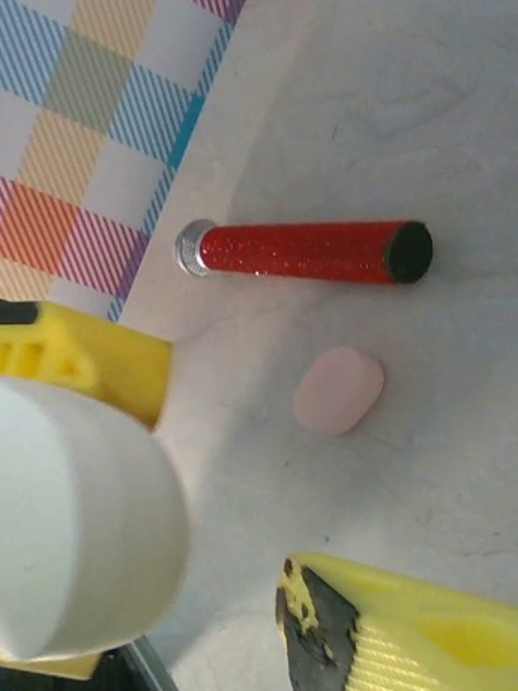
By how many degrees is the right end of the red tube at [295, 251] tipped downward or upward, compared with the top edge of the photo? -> Down by 2°.
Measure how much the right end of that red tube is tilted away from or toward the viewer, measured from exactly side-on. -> Toward by 47°.
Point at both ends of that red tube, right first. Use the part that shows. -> [432, 255] and [177, 248]
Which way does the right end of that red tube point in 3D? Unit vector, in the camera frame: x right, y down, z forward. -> x=0.66, y=0.17, z=-0.73
